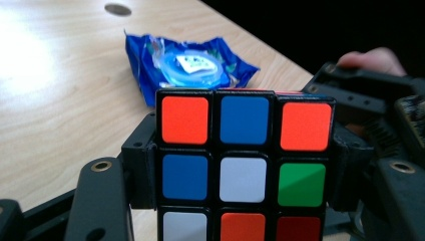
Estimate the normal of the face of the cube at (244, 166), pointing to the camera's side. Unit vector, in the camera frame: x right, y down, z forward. (-0.06, 0.15, -0.99)
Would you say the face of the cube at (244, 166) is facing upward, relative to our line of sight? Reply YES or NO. NO
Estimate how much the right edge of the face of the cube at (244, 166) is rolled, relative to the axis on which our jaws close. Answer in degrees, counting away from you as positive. -3
